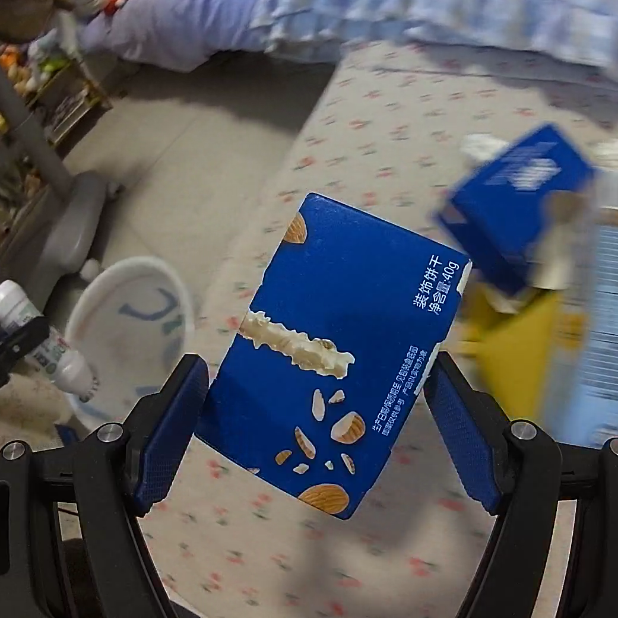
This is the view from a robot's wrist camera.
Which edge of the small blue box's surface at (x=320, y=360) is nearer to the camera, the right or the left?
right
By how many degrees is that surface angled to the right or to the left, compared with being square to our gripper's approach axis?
10 degrees left
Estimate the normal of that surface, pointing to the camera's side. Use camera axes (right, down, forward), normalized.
[-0.18, -0.11, -0.98]
